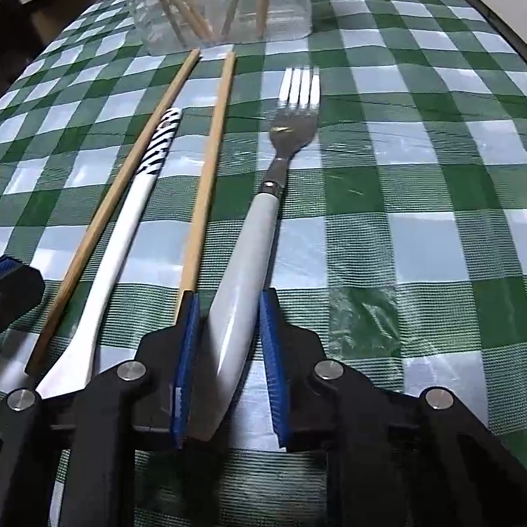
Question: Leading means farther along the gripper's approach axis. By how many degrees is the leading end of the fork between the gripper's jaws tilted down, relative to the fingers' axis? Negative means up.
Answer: -38

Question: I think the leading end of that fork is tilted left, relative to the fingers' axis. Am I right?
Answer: No.

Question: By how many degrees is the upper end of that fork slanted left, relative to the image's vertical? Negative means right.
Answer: -18

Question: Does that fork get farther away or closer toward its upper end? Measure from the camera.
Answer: Farther away.

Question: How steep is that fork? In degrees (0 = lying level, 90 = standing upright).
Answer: 4 degrees.

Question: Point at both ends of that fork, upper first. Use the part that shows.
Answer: (x=310, y=66) and (x=192, y=437)

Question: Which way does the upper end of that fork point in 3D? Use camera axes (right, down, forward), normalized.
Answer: [0.24, -0.83, 0.50]

